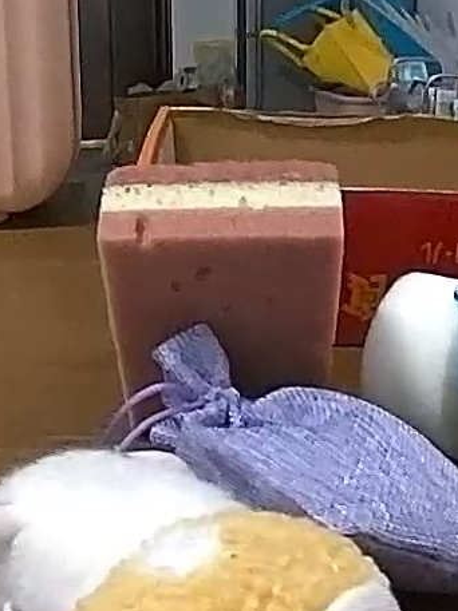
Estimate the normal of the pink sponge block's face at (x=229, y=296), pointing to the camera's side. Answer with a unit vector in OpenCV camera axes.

x=0.02, y=0.68, z=-0.73

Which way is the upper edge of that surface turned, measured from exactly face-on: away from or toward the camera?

Toward.

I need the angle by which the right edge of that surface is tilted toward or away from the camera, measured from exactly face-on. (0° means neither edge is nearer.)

2 degrees away.

